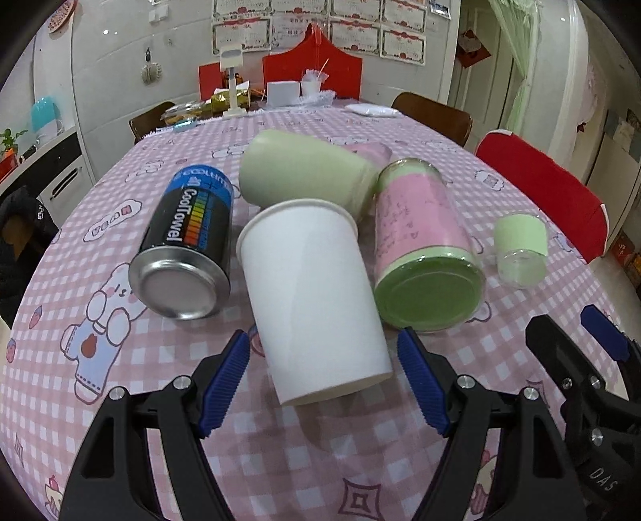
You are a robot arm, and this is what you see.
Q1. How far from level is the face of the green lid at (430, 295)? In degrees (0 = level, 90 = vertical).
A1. 86°

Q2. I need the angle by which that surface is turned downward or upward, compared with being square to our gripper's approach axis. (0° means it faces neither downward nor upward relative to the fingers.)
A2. 27° down

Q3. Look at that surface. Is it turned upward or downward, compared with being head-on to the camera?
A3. Down

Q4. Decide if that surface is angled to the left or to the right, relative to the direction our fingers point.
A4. Left

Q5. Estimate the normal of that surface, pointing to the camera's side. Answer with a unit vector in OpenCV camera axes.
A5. x=-0.16, y=0.64, z=-0.75

